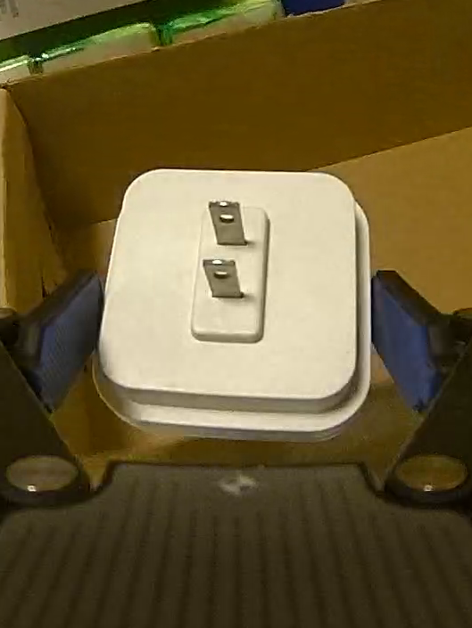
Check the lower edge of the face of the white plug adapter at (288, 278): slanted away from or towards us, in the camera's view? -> towards us
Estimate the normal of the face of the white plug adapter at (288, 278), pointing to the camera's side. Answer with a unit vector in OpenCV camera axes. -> [-0.04, -0.42, -0.91]
